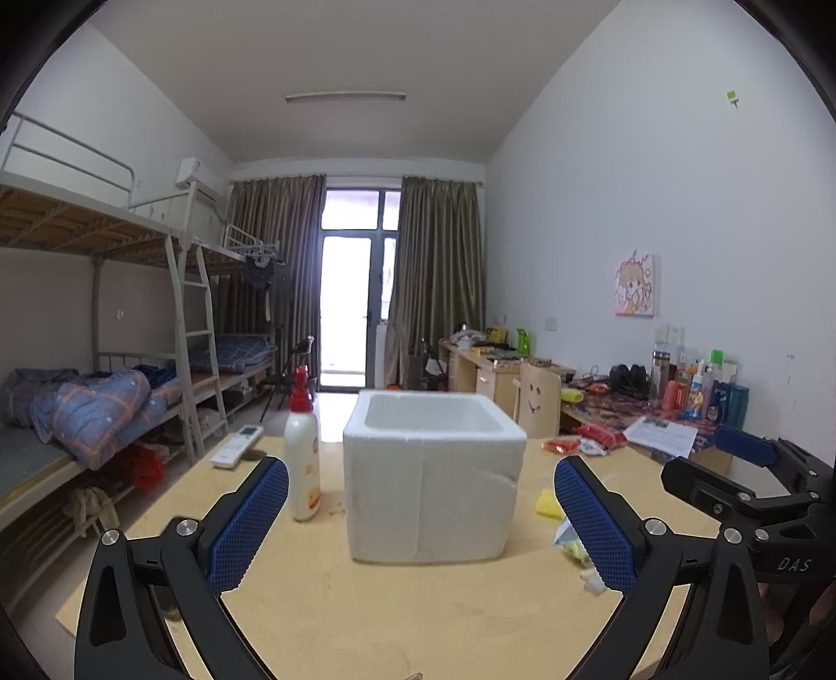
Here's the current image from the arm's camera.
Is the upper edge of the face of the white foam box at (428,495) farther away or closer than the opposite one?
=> Closer.
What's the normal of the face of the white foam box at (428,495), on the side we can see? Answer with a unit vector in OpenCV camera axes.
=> [0.08, 0.09, -0.99]
